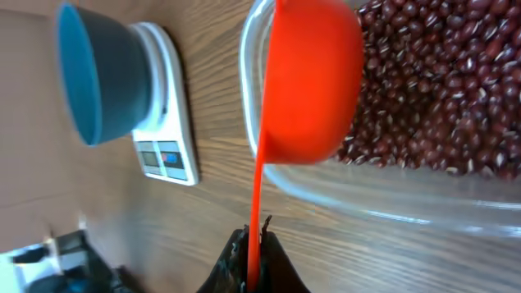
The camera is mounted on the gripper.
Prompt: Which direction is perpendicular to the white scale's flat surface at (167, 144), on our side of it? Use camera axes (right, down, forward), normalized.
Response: [-0.67, 0.26, -0.69]

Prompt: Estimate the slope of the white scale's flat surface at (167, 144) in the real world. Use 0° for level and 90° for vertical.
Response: 5 degrees

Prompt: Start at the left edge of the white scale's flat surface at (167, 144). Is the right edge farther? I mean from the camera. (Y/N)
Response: N

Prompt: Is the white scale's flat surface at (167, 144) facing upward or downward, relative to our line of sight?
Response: down

